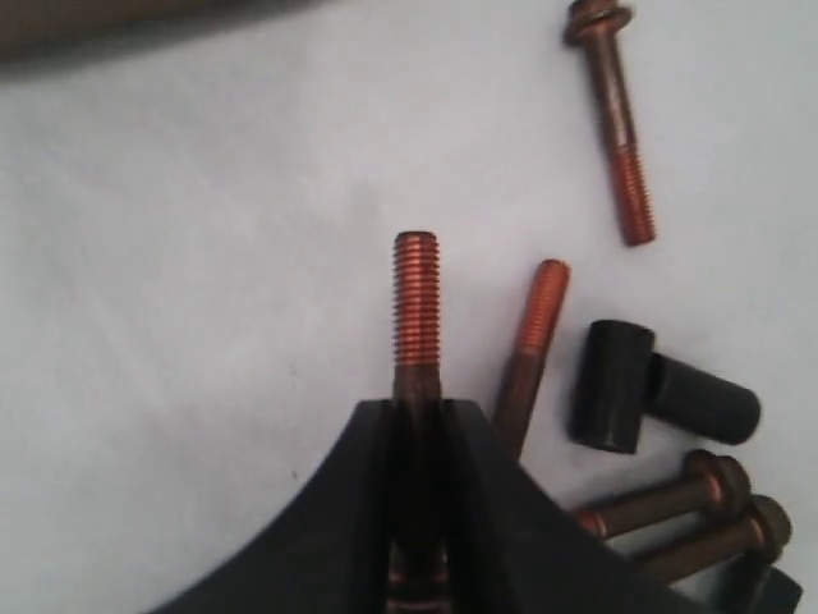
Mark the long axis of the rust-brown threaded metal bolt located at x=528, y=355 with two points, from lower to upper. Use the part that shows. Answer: x=501, y=452 and x=555, y=260
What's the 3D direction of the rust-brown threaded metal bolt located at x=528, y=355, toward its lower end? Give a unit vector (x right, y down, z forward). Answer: [-0.31, 0.92, -0.22]
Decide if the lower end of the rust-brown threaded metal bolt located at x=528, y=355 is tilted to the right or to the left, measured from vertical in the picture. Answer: left
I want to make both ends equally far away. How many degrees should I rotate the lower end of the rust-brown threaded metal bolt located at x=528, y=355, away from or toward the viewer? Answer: turn it away from the viewer by 12 degrees
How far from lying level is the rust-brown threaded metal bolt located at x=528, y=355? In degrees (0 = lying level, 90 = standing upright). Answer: 5 degrees
